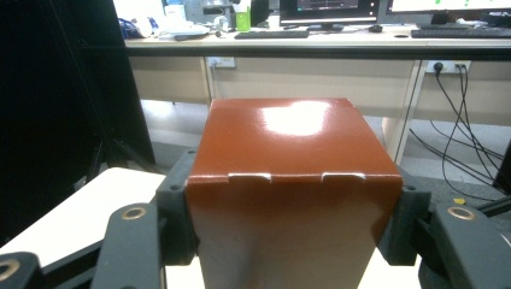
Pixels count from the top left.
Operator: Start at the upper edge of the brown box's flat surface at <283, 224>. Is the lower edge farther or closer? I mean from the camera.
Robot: Farther.
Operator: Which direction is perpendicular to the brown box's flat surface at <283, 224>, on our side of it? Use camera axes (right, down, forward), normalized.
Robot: x=0.02, y=0.52, z=-0.86
